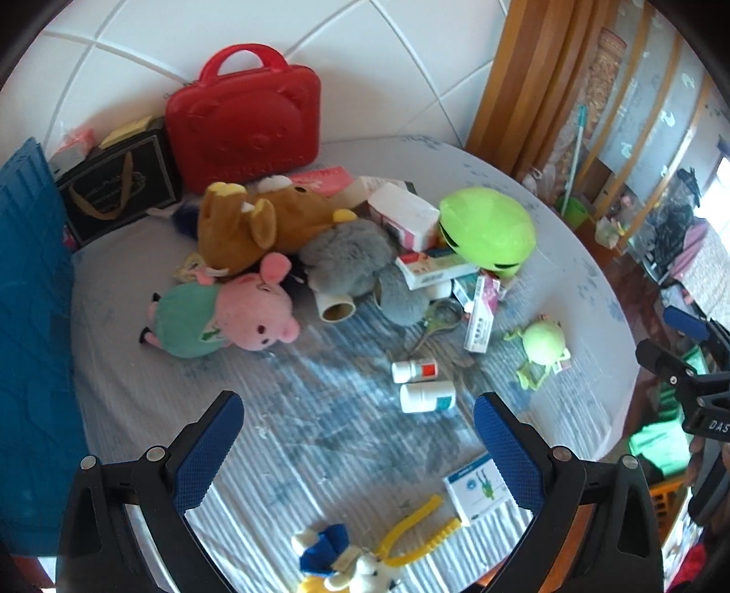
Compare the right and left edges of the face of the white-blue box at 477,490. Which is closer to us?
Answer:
left
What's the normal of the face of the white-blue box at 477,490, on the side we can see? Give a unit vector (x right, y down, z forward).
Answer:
(0.11, -0.57, -0.82)
